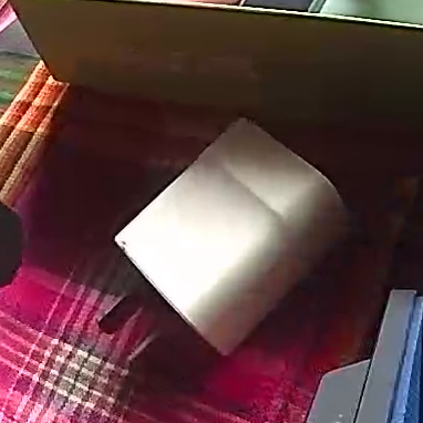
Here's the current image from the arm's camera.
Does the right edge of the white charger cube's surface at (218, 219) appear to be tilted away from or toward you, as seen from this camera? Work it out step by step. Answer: Normal (right, down, forward): (-0.40, -0.51, -0.76)
Result: toward
